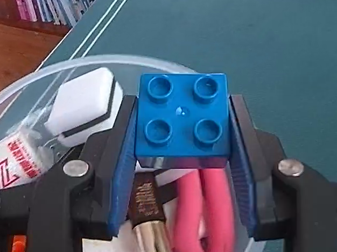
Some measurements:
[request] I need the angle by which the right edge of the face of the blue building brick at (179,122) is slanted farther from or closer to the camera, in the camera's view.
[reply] 1° closer to the camera
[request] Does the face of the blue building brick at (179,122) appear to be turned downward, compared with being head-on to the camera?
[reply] no
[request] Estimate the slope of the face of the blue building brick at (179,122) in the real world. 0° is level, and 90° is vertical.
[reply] 19°
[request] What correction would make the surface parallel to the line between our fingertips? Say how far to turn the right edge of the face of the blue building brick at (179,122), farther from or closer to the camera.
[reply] turn it 2° farther from the camera
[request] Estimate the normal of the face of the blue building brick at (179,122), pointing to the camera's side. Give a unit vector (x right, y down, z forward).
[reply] [-0.05, -0.29, -0.96]
